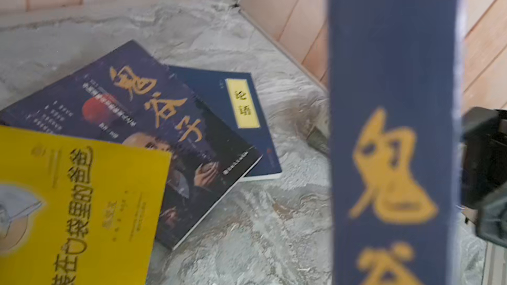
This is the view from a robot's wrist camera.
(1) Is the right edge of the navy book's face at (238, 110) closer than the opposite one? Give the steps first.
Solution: Normal (right, down, forward): (0.34, -0.61, -0.72)
Result: No.
